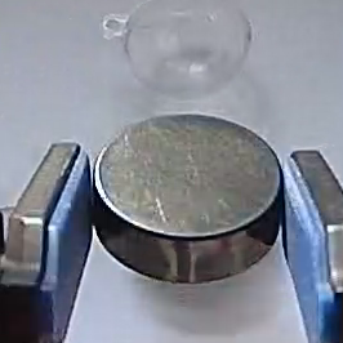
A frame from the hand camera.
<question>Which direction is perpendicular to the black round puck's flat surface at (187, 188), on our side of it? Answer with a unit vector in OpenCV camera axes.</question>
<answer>x=-0.09, y=-0.62, z=-0.78</answer>
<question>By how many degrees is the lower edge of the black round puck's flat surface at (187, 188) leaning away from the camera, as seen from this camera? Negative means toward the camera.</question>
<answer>-38</answer>
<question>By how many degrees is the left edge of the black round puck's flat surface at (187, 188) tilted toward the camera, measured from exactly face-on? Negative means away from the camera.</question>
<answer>-6</answer>
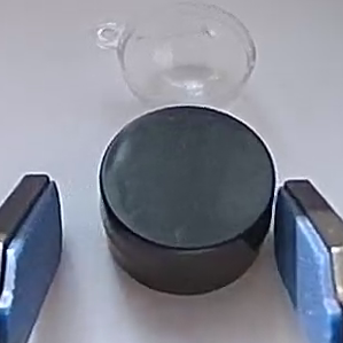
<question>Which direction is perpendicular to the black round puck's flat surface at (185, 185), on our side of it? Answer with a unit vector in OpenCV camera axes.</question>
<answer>x=-0.04, y=-0.54, z=-0.84</answer>
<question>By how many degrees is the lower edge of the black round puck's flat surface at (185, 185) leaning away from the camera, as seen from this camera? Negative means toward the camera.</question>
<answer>-31</answer>
